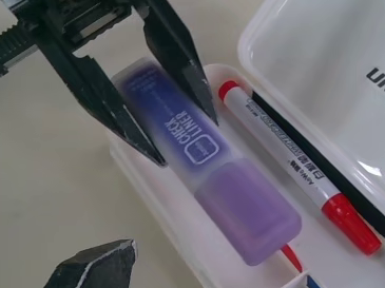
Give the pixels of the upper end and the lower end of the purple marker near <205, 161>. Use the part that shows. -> <127, 66> and <278, 250>
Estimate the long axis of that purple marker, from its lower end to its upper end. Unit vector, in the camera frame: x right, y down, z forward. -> [-0.52, -0.63, 0.57]
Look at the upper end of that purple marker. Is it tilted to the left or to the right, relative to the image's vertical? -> To the left
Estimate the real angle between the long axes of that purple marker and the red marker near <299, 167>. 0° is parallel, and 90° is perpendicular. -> 3°
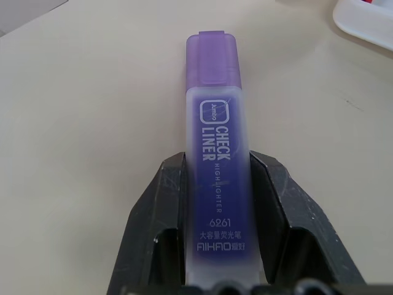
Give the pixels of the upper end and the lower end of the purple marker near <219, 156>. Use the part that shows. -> <210, 31> and <228, 287>
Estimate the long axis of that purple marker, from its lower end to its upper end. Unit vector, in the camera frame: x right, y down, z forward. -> [-0.02, -0.91, 0.42]
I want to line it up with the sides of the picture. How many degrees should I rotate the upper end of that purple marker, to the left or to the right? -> Turn it to the right by 4°
